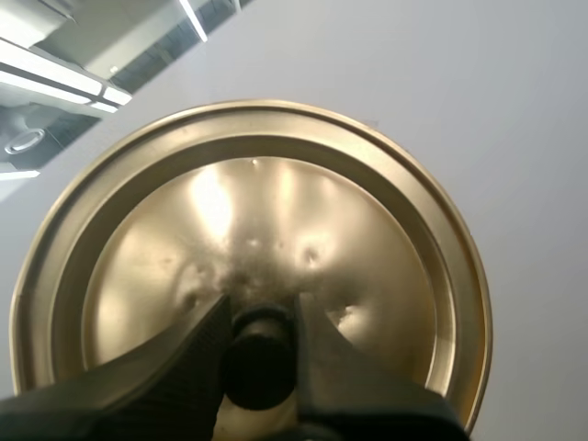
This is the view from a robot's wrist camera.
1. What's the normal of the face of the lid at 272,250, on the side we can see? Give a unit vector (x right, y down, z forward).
(0.03, -0.02, -1.00)
